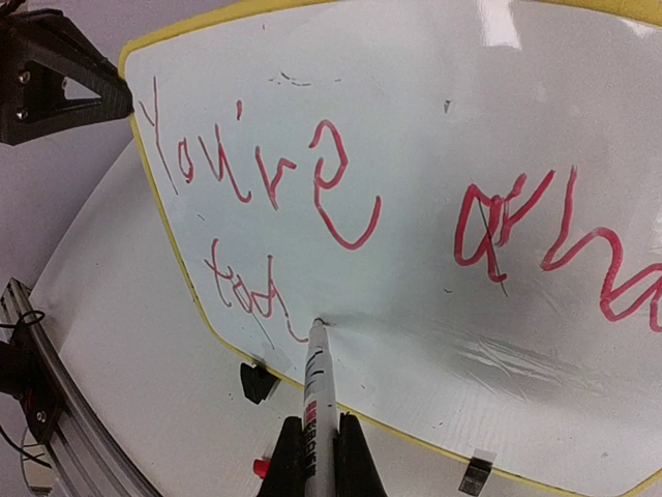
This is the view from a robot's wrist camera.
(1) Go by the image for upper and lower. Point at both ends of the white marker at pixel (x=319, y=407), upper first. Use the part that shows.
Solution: (x=320, y=319) and (x=319, y=496)
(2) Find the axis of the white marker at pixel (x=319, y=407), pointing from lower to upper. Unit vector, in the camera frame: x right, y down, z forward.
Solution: [-0.03, -0.24, 0.97]
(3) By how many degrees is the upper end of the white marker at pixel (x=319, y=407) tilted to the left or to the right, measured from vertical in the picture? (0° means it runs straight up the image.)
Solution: 0 degrees
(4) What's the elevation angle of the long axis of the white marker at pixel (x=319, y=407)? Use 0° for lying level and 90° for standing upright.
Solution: 43 degrees
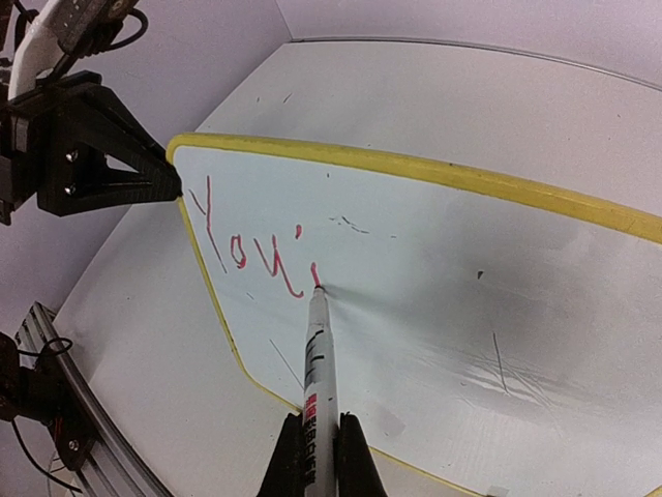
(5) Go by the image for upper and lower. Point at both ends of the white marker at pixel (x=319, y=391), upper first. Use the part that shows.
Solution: (x=320, y=287) and (x=319, y=496)
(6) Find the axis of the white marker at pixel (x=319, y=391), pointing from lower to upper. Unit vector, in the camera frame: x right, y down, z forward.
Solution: [-0.02, -0.40, 0.92]
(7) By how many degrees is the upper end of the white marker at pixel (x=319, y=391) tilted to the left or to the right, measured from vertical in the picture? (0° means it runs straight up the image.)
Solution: 0 degrees
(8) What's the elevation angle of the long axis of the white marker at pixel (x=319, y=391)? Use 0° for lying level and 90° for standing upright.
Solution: 31 degrees
